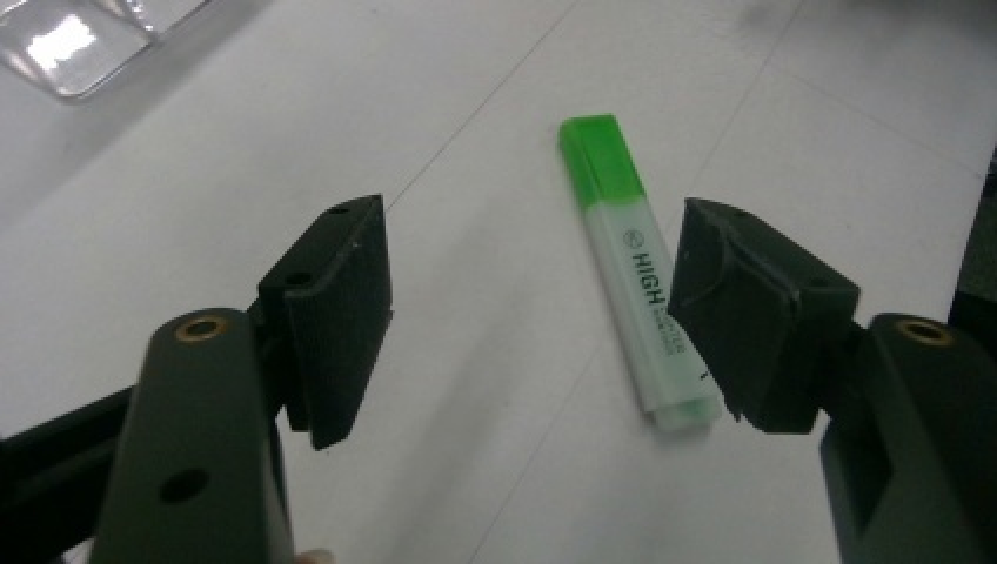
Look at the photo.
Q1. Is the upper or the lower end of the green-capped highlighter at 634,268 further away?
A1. upper

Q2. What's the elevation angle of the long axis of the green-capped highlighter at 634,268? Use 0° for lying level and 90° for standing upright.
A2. 1 degree

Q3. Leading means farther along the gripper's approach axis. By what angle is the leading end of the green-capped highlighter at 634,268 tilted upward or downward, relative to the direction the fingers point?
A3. 51 degrees up

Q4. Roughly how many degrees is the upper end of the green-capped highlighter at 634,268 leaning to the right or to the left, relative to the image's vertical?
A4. 18 degrees left

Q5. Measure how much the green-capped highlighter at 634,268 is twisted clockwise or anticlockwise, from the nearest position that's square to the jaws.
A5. 14 degrees anticlockwise

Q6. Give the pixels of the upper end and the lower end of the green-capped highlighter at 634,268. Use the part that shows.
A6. 585,113 and 684,427

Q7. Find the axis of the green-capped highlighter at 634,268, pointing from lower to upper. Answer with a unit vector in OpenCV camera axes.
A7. (-0.19, -0.92, 0.35)

